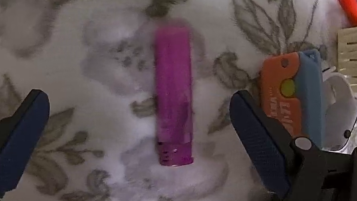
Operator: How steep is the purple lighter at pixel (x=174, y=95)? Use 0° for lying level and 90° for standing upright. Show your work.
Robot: Ends: upper (x=169, y=24); lower (x=176, y=165)
Axis, lower to upper (right, down, forward): (-0.05, -1.00, -0.05)
Up: (0.20, 0.05, -0.98)
Result: 1 degree
